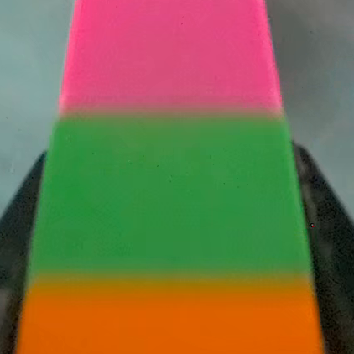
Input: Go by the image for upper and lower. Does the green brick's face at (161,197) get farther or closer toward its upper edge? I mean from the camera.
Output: Farther
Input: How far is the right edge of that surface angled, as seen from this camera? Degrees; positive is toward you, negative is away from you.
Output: -2
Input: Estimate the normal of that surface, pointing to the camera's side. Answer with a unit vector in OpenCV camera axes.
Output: (0.05, -0.40, -0.92)
